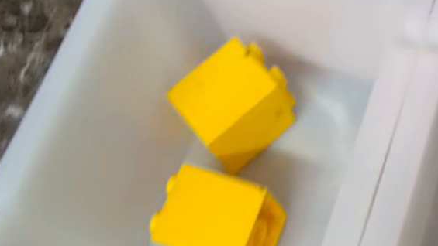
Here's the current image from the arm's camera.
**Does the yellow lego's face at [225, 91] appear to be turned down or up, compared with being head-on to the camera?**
Up

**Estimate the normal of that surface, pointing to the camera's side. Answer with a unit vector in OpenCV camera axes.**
x=-0.32, y=-0.42, z=-0.85

